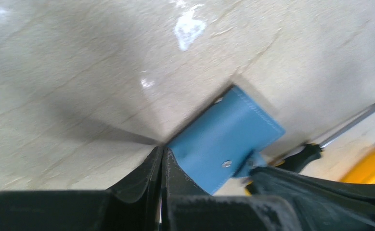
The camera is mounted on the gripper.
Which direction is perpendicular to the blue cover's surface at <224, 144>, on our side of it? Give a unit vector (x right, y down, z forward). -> (0.33, 0.54, -0.77)
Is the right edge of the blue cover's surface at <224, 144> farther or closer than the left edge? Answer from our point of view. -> farther
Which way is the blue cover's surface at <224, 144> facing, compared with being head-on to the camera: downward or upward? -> down
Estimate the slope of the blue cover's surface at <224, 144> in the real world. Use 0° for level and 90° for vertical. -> 8 degrees
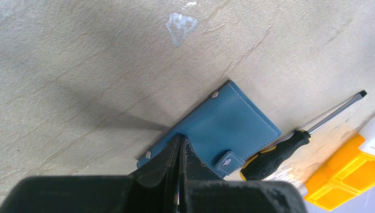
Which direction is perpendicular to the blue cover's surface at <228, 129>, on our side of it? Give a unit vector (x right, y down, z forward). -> (0.15, 0.51, -0.85)
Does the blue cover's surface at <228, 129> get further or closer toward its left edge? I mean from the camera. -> closer
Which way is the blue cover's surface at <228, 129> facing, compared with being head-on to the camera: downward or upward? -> down
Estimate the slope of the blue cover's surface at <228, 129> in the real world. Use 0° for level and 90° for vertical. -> 18 degrees
